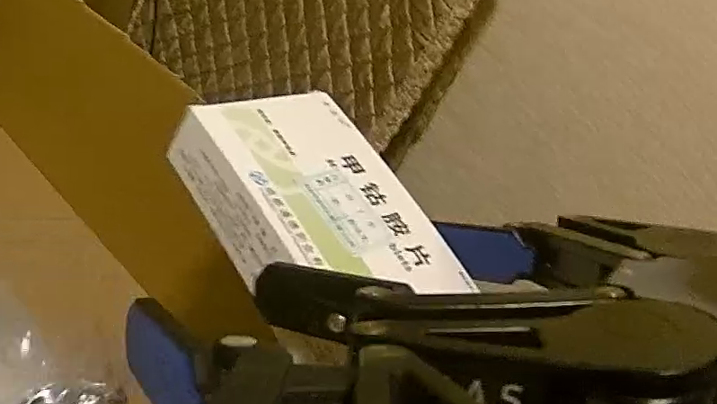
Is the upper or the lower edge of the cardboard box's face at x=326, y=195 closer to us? The lower edge.
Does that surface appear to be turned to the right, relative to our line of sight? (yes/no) Yes.
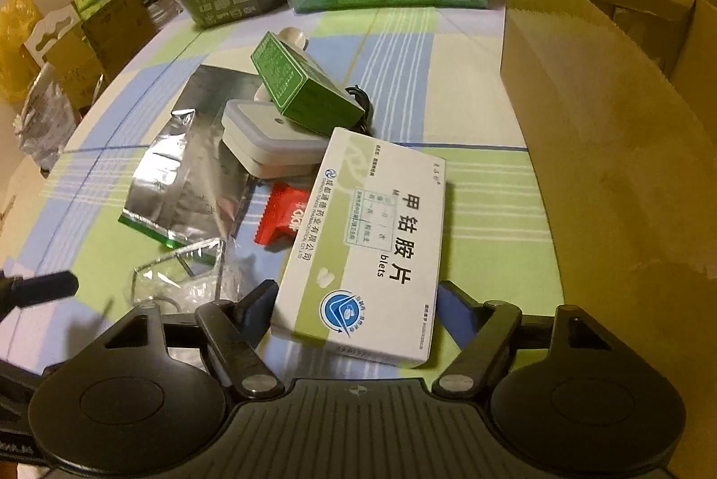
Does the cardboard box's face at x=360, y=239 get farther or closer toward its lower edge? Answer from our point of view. Closer.
